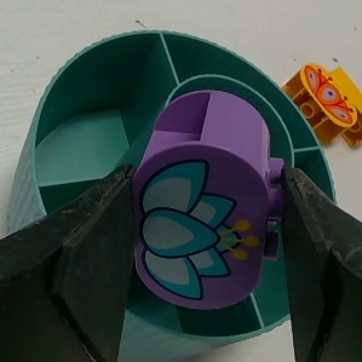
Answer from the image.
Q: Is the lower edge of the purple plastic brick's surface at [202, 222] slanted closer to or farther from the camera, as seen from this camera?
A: farther
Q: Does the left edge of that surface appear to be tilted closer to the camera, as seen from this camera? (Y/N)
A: N
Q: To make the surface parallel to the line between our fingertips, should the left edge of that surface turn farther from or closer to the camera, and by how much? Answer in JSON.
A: {"turn": "closer", "degrees": 5}
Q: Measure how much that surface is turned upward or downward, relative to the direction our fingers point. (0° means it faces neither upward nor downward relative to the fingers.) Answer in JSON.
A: {"direction": "up", "degrees": 23}
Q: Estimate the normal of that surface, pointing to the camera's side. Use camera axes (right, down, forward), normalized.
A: [-0.18, 0.57, -0.80]
